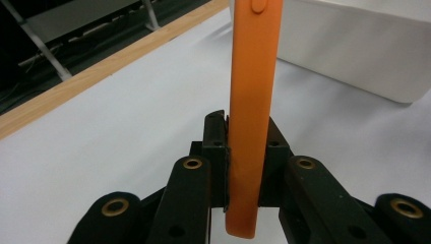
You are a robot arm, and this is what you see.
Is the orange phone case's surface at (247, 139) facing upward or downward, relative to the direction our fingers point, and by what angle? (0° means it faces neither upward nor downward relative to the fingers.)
Down by 3 degrees.
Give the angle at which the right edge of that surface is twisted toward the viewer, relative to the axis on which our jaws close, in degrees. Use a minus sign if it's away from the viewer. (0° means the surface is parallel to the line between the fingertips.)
8
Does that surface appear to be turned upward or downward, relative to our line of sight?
Down.
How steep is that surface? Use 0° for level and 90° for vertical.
60 degrees.
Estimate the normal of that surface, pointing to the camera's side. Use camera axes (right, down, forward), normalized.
(-0.13, 0.34, -0.93)
